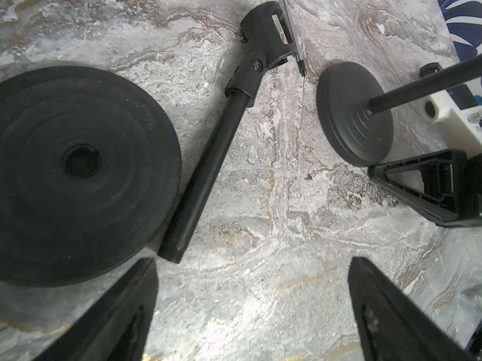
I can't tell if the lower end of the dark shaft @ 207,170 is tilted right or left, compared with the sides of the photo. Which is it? left
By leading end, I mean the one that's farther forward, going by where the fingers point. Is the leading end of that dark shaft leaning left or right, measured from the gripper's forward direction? right
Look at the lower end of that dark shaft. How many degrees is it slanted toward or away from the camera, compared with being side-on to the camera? 15 degrees toward
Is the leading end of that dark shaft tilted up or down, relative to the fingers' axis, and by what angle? 36 degrees up
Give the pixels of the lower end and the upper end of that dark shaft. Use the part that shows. 167,260 and 242,92
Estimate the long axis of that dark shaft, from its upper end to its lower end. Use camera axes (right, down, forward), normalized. x=-0.37, y=0.90, z=-0.24
